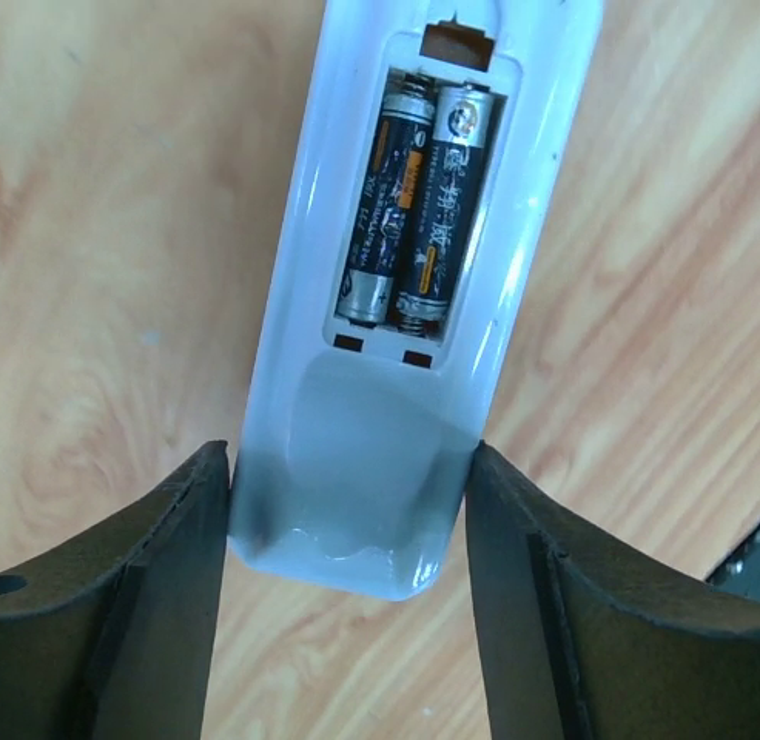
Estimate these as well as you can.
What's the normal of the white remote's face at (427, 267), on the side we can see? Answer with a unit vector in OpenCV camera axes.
(0.02, 0.25, -0.97)
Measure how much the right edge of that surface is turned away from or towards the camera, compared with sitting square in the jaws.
1° towards
